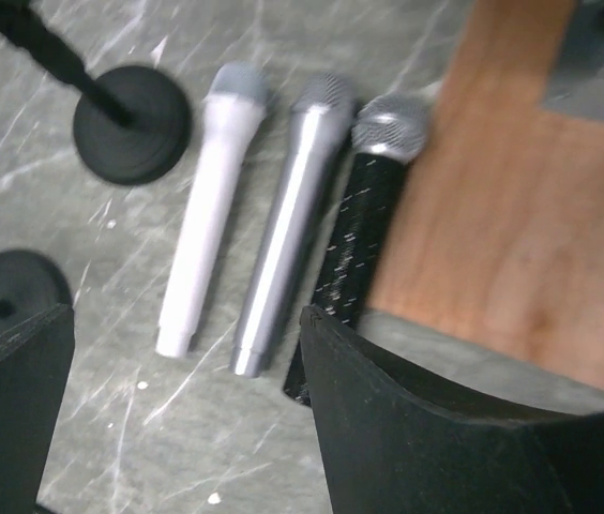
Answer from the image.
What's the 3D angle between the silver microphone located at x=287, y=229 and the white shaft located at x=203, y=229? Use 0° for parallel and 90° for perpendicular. 2°
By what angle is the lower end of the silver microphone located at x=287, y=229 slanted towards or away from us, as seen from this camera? 3° towards
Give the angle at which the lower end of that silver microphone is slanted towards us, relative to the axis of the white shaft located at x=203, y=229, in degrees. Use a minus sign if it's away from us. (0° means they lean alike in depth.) 0
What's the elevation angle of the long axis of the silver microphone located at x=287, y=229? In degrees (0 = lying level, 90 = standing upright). 2°
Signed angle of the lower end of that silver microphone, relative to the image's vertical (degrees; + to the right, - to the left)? -17
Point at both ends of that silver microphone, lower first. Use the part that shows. x=242, y=375 and x=335, y=74
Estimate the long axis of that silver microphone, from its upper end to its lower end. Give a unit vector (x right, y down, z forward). x=-0.29, y=0.96, z=0.00
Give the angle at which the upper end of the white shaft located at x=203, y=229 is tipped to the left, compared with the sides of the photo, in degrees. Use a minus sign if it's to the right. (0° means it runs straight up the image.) -15
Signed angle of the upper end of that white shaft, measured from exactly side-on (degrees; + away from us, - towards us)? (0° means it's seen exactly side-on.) 1
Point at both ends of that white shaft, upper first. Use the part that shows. x=238, y=99 and x=169, y=357
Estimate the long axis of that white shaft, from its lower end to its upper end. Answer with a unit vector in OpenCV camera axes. x=0.26, y=-0.97, z=0.01
